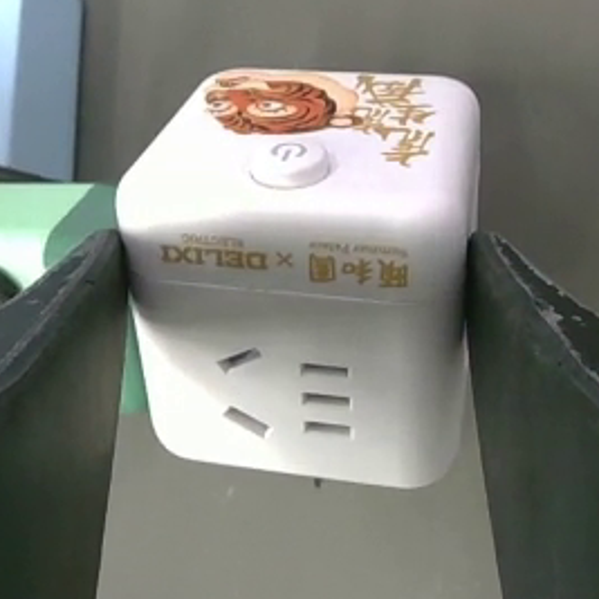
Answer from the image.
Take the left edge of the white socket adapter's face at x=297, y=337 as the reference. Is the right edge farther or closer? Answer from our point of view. closer
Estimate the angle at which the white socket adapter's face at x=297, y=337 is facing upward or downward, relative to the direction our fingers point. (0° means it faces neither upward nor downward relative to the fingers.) 19° up
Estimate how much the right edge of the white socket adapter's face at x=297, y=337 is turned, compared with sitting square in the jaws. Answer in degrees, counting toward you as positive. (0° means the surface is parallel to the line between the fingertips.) 12
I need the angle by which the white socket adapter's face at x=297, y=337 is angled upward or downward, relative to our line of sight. 45° down
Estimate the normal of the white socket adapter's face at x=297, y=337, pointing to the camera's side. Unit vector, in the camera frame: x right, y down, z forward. x=-0.22, y=0.66, z=-0.72
